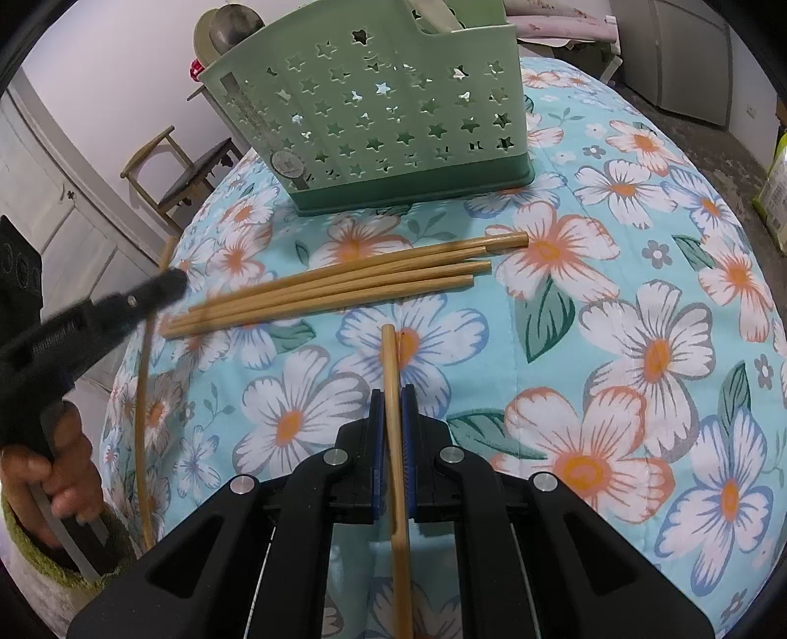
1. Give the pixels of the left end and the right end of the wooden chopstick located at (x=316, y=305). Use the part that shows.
(x=163, y=336) and (x=473, y=279)
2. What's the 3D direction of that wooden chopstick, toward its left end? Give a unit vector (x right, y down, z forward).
(-0.95, 0.13, 0.28)
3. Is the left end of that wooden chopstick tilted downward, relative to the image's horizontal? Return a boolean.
true
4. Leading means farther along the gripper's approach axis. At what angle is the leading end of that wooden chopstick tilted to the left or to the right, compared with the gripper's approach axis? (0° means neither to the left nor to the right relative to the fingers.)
left by 75 degrees
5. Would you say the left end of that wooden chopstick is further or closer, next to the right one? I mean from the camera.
further
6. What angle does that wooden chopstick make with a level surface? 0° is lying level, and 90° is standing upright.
1 degree
